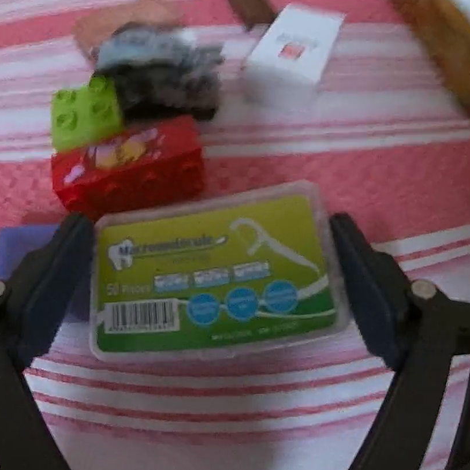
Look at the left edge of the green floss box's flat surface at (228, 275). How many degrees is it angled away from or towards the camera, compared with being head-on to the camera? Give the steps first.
Normal (right, down, forward): x=-0.07, y=-0.36, z=-0.93
Result: away by 5°
